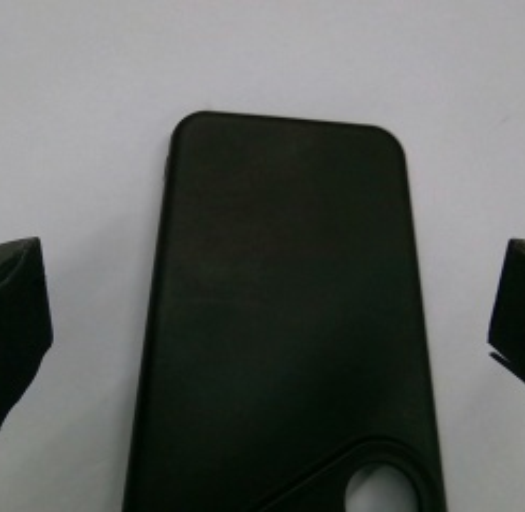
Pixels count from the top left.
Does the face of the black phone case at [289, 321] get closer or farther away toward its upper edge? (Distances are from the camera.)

Farther away.

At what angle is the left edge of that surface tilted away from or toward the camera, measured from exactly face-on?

10 degrees toward.

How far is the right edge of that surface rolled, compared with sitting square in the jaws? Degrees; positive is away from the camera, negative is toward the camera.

4

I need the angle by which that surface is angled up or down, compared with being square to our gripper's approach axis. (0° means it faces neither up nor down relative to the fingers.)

41 degrees up.

